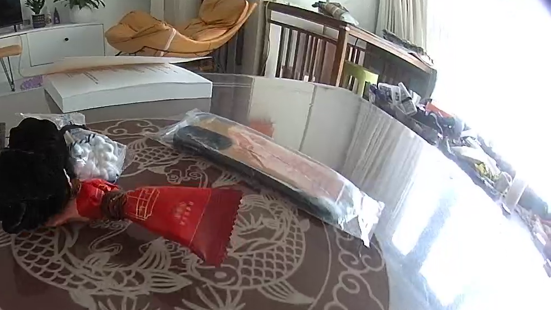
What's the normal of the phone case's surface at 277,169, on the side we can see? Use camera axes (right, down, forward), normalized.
x=0.27, y=-0.88, z=-0.39
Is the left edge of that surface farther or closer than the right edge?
Closer.
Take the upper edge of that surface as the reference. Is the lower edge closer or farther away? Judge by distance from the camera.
Closer.
